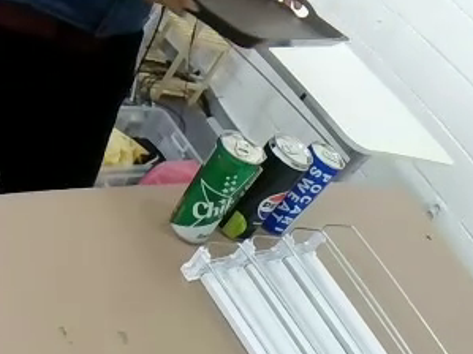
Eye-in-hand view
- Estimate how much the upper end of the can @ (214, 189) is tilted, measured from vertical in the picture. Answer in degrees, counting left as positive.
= -36
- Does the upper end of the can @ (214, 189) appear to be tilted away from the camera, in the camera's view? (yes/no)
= no
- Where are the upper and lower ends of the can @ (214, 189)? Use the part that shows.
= (250, 141) and (180, 237)
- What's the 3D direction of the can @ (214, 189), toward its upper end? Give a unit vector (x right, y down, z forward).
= [0.51, -0.70, -0.49]
